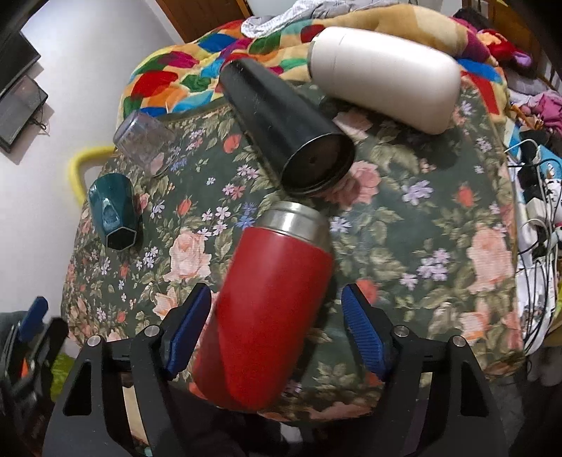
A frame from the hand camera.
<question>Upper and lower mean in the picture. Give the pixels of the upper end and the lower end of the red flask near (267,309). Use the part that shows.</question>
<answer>(304,205) and (228,409)</answer>
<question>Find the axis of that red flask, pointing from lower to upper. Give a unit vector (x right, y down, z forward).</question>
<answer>x=0.33, y=-0.91, z=0.23</answer>
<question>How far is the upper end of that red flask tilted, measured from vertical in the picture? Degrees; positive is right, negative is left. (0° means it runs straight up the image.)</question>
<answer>21</answer>
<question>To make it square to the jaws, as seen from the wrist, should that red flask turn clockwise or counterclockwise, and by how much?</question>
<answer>Turn it counterclockwise by 22°</answer>
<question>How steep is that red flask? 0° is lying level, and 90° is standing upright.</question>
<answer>0°</answer>
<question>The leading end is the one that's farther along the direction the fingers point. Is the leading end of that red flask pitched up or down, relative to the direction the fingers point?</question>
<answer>Up</answer>
